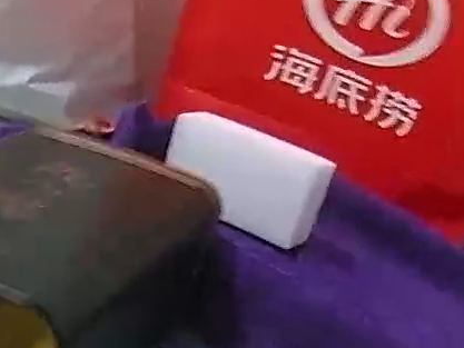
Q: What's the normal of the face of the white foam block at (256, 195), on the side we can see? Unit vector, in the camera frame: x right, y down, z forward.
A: (-0.37, 0.05, -0.93)
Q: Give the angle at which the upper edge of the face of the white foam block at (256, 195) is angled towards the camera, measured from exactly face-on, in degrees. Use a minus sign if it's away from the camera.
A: 5
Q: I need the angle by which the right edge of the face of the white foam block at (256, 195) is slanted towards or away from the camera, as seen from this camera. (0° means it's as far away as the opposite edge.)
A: 20 degrees towards
